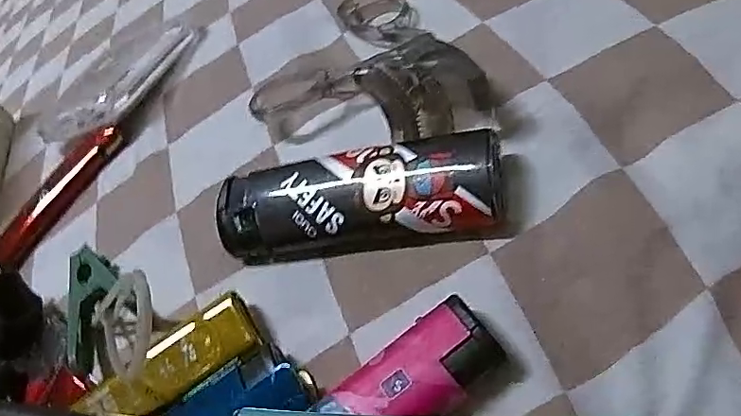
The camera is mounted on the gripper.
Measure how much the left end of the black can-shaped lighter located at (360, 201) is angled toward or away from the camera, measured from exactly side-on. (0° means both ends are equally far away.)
24 degrees away from the camera.
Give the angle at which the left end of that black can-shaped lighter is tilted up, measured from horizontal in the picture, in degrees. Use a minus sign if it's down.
-9
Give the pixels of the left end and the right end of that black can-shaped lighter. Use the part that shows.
(217, 225) and (505, 181)
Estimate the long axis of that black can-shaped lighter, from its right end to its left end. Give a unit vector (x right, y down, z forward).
(-0.92, 0.13, 0.37)
